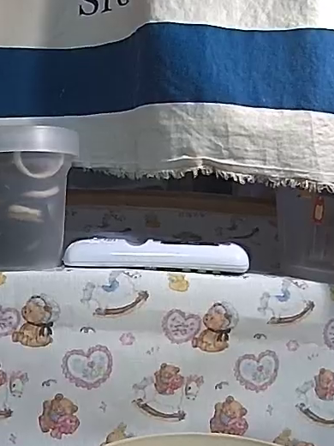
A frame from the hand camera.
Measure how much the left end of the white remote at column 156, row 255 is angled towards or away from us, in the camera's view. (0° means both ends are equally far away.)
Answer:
0°
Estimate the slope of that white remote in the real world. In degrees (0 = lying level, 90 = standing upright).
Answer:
0°
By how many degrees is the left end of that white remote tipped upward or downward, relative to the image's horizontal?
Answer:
Up by 3°
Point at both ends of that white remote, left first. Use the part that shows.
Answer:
column 63, row 252 and column 248, row 260
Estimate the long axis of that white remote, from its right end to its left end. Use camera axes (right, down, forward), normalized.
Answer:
x=-1.00, y=-0.03, z=-0.02
